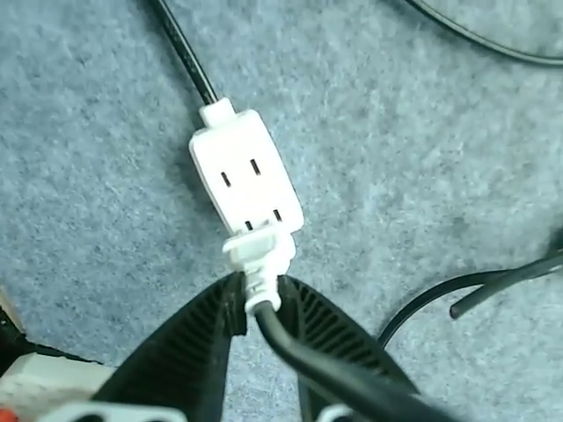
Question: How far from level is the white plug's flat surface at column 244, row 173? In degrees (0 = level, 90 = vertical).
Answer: 10°

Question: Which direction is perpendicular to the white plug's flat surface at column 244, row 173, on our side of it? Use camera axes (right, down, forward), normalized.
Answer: (0.05, 0.23, -0.97)

